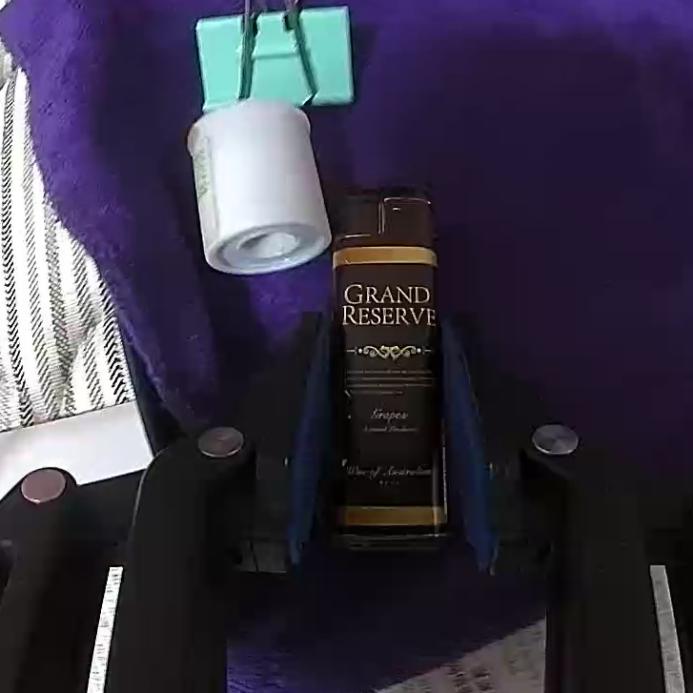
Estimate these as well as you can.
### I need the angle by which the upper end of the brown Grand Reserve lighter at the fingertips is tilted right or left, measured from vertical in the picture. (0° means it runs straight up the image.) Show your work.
Ends: upper (x=376, y=190); lower (x=398, y=546)
Result: 3° left.

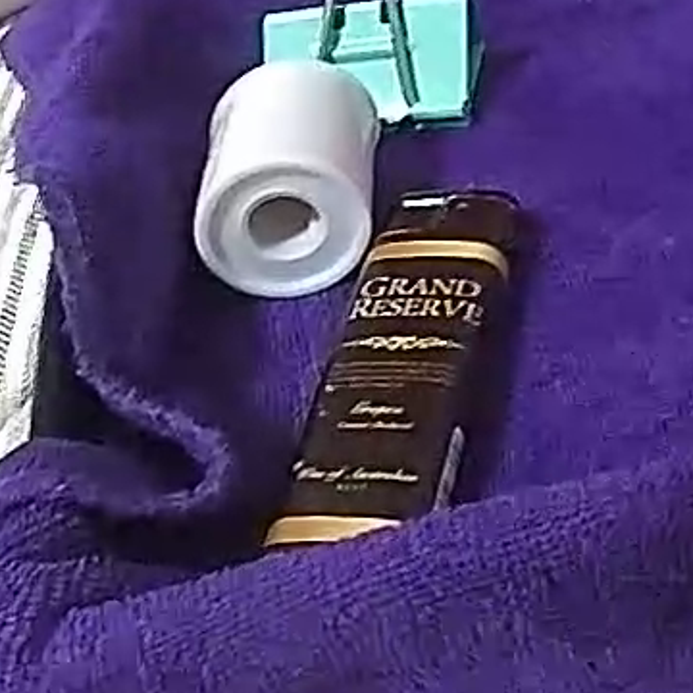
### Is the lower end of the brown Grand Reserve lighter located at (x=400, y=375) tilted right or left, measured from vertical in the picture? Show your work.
Ends: lower (x=333, y=569); upper (x=476, y=184)
Result: Left.

